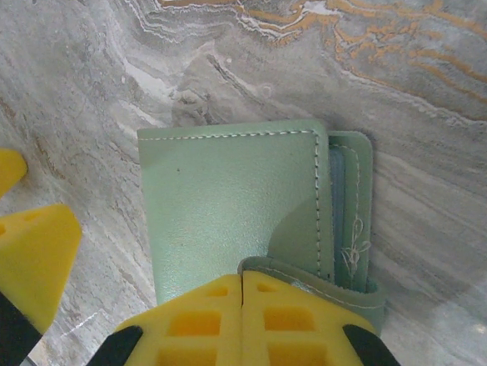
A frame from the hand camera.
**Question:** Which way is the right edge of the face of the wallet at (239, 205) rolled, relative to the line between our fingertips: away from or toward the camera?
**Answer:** Toward the camera.

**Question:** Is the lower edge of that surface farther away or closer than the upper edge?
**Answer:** Farther away.

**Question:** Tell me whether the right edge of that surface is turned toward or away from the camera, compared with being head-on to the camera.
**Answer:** Toward the camera.

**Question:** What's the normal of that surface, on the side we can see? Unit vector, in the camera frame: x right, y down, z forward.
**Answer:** (-0.44, 0.20, -0.88)

